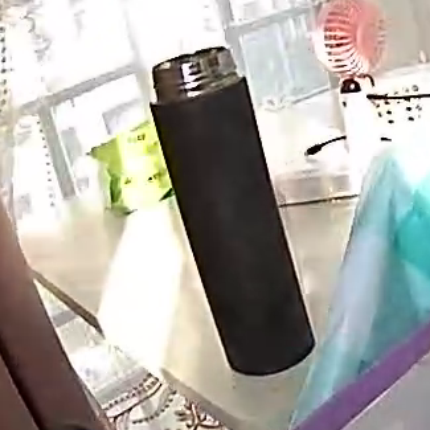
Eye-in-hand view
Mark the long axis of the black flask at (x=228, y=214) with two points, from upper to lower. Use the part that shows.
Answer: (x=185, y=52) and (x=278, y=374)
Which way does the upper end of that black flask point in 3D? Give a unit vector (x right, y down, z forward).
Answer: x=-0.27, y=-0.92, z=-0.27
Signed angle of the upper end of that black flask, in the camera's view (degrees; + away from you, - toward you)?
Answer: -17
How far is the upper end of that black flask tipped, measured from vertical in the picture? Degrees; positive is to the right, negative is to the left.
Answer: -16
